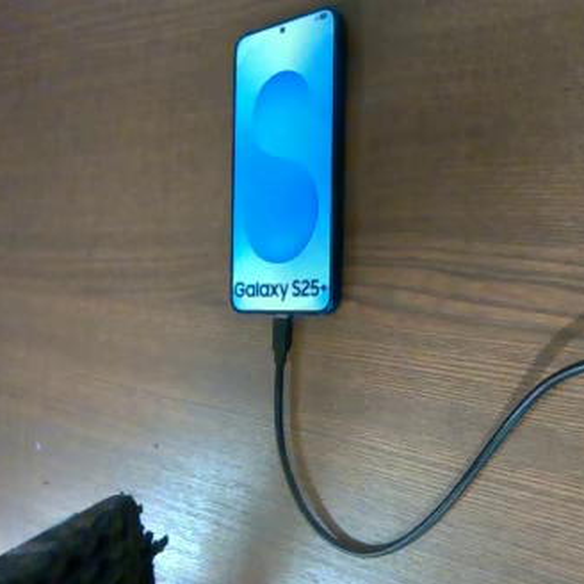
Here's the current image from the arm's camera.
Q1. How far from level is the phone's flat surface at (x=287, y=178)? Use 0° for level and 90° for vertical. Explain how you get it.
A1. Normal (right, down, forward): x=-0.68, y=-0.04, z=-0.73
Up: x=-0.66, y=-0.05, z=-0.75
Result: 1°

